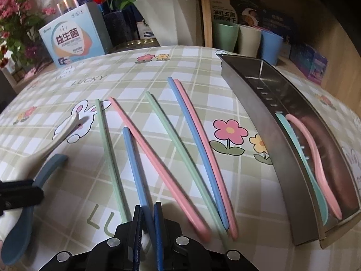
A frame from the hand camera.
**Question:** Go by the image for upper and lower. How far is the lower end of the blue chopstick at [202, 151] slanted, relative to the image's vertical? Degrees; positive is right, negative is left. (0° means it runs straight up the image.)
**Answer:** 21

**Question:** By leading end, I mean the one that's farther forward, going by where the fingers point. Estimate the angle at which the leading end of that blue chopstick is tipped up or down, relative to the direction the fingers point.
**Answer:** 43 deg up.

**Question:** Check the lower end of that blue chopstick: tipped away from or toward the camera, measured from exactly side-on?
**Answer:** Toward.

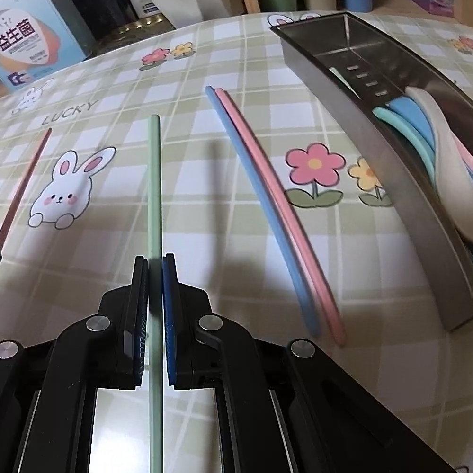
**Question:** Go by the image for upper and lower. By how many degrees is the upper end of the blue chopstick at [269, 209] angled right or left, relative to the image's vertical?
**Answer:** 24 deg left.

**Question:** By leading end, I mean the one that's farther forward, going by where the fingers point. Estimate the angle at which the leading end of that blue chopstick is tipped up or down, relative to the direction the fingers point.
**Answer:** 34 deg up.

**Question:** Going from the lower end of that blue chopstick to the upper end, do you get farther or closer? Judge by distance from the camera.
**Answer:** Farther.

